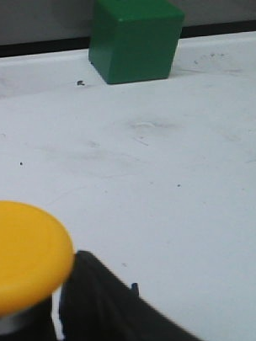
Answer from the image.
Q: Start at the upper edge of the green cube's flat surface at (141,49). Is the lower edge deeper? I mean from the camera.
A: yes
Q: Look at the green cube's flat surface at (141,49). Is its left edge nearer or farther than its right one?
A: nearer
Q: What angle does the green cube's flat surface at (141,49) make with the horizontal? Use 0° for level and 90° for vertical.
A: 90°
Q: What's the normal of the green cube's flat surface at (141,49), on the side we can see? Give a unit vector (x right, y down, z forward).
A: [0.36, 0.62, -0.69]
